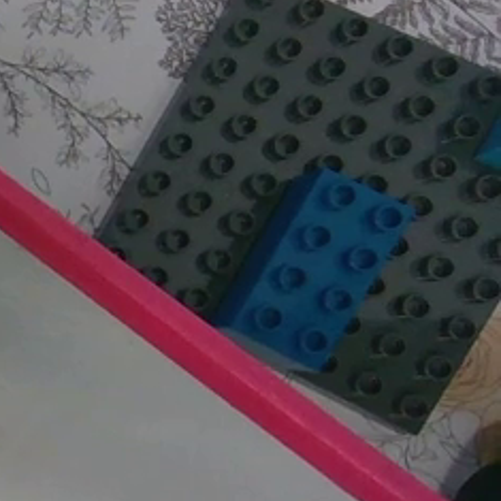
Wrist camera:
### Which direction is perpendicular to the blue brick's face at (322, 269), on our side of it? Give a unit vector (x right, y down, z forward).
(0.39, -0.11, -0.91)

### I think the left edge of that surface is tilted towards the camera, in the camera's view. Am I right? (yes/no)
yes

